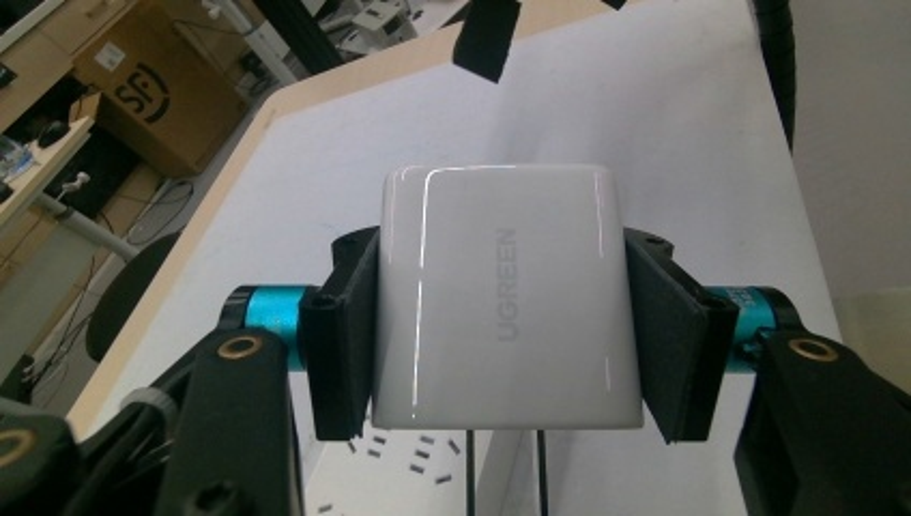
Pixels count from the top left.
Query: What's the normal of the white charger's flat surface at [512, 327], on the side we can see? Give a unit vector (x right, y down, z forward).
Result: (-0.03, -0.19, -0.98)
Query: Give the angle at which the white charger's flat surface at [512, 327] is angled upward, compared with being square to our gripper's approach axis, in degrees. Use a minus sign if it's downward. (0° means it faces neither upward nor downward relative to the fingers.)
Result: 28
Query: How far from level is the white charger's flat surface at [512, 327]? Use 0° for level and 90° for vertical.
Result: 36 degrees.
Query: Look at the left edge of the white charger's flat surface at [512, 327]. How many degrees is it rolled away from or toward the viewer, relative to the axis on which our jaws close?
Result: 2 degrees away.
